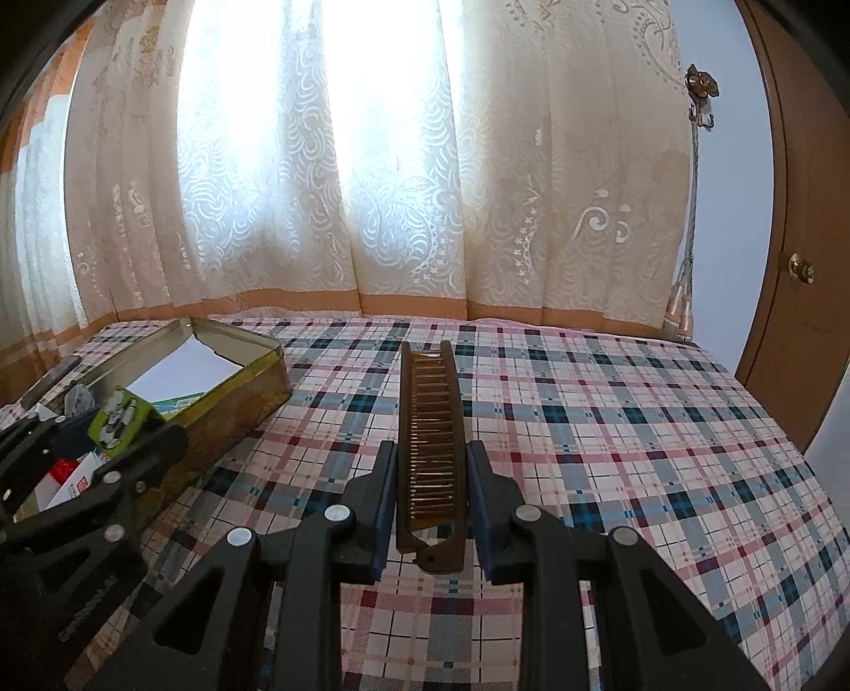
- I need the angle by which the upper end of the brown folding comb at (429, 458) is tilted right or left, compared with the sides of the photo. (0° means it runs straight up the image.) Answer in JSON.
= {"direction": "left", "degrees": 2}
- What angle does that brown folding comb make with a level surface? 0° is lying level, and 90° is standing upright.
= 20°
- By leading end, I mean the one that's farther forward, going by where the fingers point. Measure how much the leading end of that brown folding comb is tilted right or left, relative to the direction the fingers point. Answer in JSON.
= {"direction": "left", "degrees": 2}
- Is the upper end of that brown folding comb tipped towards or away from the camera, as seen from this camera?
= away
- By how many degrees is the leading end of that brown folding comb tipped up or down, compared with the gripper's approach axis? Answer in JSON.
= {"direction": "up", "degrees": 36}
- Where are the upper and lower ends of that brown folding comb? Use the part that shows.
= (426, 341) and (433, 574)
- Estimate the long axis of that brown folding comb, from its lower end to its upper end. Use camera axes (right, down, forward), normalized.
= x=-0.02, y=-0.73, z=0.68
